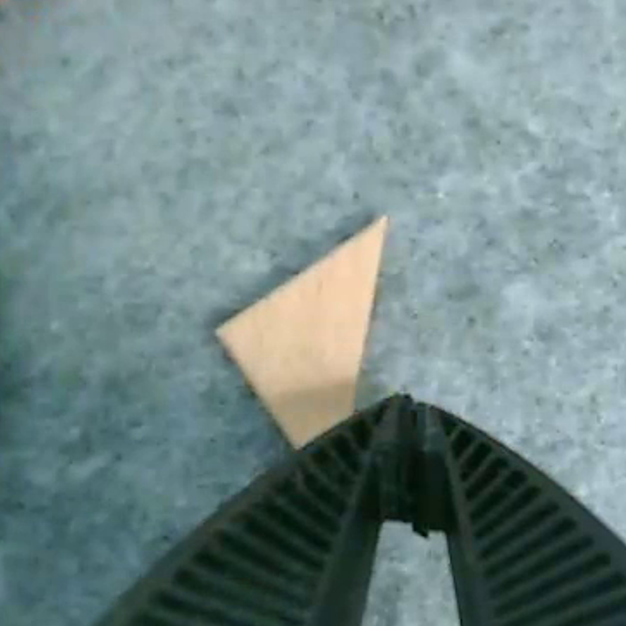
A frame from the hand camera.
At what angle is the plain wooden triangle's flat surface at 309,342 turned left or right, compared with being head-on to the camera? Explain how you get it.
Normal (right, down, forward): x=-0.10, y=-0.07, z=-0.99
Result: 6 degrees left
